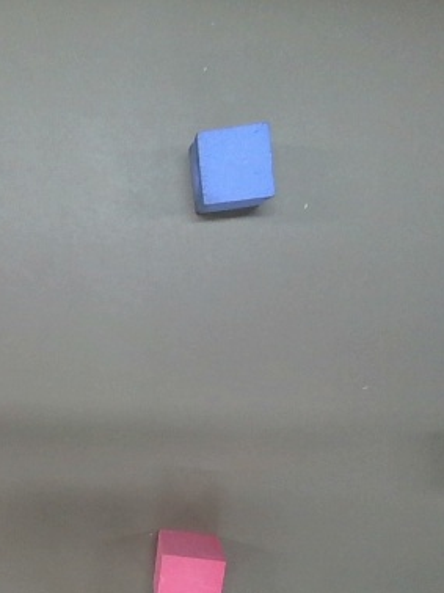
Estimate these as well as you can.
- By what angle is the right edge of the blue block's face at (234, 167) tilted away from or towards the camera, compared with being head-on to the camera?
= Away by 7°
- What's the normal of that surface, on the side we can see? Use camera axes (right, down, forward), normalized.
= (0.11, 0.05, -0.99)
